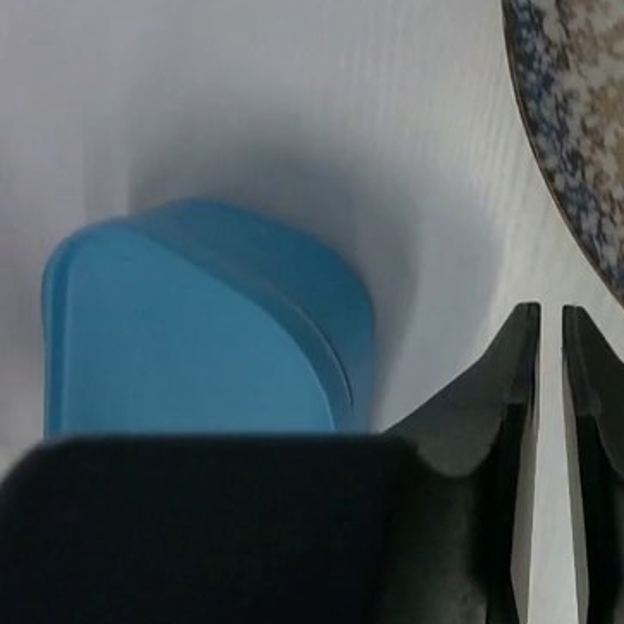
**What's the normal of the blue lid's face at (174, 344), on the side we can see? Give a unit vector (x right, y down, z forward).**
x=-0.57, y=0.45, z=-0.69

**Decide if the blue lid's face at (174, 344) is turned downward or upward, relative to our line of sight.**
Down.

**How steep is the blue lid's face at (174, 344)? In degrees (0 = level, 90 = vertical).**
2°.

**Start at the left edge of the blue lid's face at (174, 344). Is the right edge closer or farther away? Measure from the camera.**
Closer.

